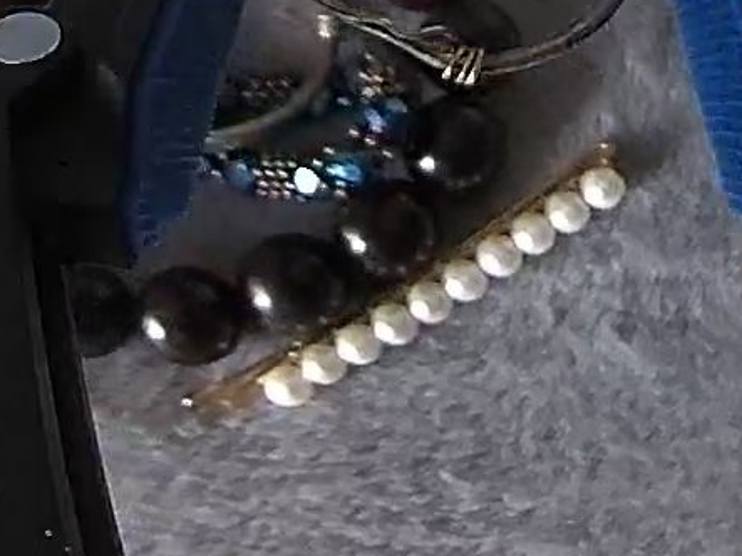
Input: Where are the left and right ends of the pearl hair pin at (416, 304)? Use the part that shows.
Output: (197, 425) and (625, 162)
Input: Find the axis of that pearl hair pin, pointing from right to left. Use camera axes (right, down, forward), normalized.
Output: x=-0.83, y=0.56, z=0.08
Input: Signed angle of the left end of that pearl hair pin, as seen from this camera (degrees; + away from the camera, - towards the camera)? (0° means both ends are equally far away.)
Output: 3
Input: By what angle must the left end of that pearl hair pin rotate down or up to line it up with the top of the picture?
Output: Turn it 32 degrees up.
